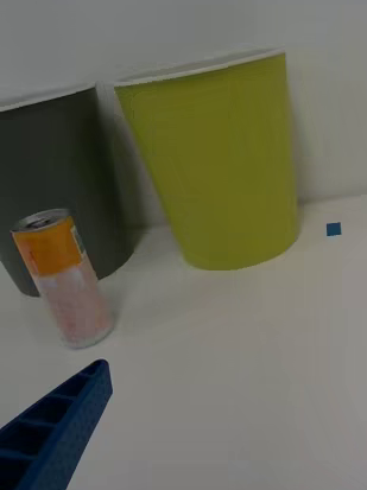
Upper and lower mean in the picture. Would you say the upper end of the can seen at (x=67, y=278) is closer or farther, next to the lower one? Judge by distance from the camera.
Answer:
closer
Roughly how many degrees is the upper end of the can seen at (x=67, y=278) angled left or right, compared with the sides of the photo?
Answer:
left by 22°
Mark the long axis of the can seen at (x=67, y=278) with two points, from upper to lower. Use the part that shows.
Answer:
(x=40, y=212) and (x=94, y=343)
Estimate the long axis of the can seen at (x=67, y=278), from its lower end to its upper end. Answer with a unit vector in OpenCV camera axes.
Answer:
[-0.24, -0.88, -0.40]
